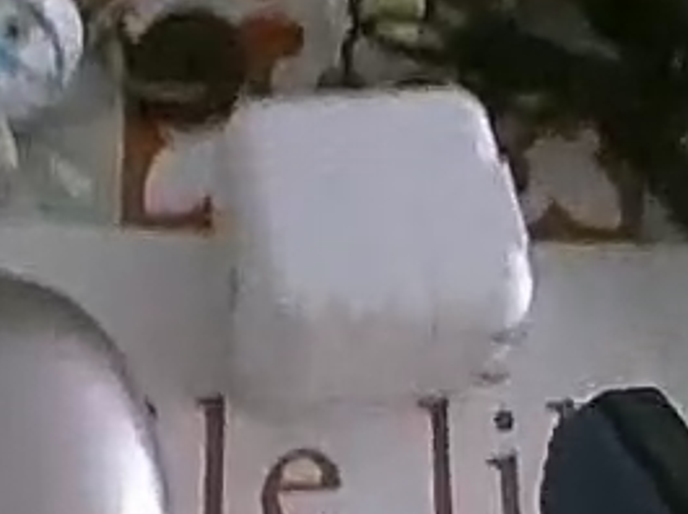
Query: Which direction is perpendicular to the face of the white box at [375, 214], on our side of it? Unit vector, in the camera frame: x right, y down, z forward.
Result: x=0.16, y=-0.51, z=-0.85
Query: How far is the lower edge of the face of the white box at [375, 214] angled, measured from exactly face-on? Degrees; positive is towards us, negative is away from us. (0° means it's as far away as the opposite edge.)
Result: 33
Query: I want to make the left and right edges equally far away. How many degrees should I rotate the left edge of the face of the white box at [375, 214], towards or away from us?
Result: turn it away from us by 11°
